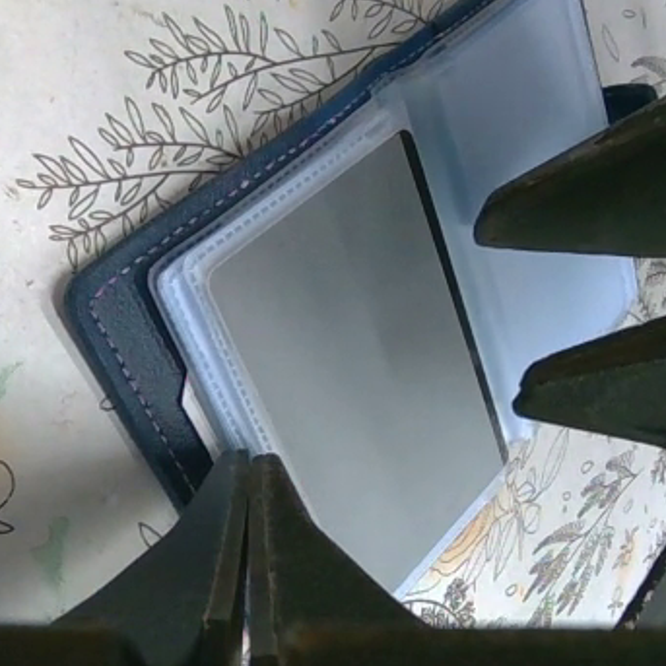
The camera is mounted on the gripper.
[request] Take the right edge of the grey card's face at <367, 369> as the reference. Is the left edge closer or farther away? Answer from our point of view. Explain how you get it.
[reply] Normal (right, down, forward): (0.73, 0.09, -0.68)
Result: Closer
